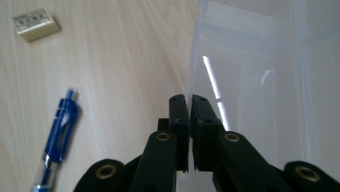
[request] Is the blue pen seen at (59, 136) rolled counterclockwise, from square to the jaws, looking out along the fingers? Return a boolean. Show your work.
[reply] Ends: upper (73, 91); lower (41, 191)
Axis, lower to upper (right, down, forward): x=0.11, y=-0.94, z=0.33
Fingers: x=-0.01, y=-0.31, z=0.95
Result: False
